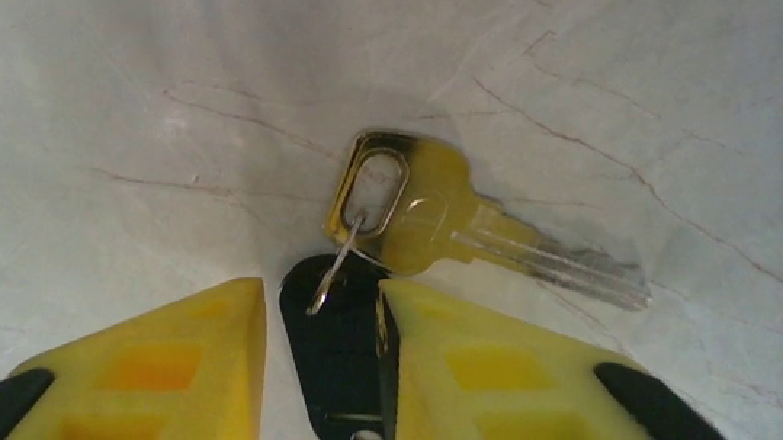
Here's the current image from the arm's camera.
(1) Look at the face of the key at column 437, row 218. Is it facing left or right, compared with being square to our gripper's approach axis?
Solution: left
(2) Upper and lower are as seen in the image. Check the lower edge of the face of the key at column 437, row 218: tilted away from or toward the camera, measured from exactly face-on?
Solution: away
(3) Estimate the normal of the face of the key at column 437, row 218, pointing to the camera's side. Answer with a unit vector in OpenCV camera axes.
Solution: x=-0.07, y=0.51, z=-0.86
